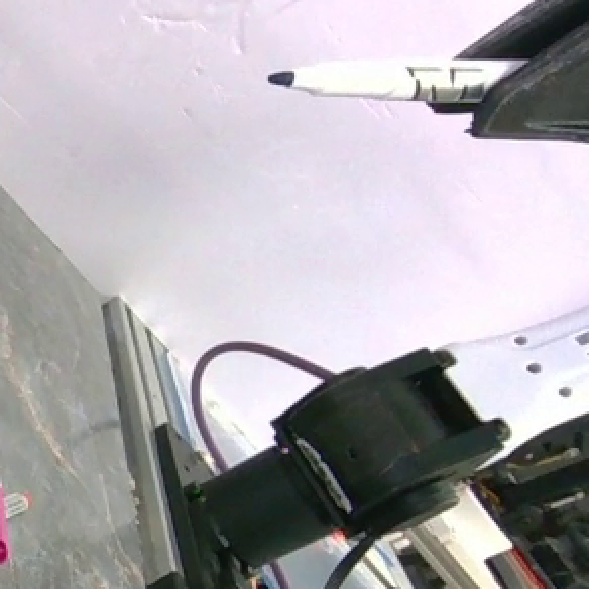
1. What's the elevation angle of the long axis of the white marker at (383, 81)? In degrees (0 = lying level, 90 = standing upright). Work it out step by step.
Ends: left (268, 78); right (515, 82)
Axis, right to left (right, down, forward): (-0.78, -0.04, -0.62)
Up: (0.82, -0.56, -0.05)
Result: 36 degrees.
